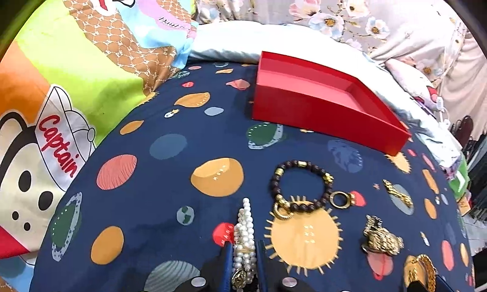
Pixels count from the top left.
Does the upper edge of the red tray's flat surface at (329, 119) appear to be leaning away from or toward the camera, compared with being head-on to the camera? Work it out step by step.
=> Normal (right, down, forward): (-0.10, 0.66, -0.74)
Result: Toward.
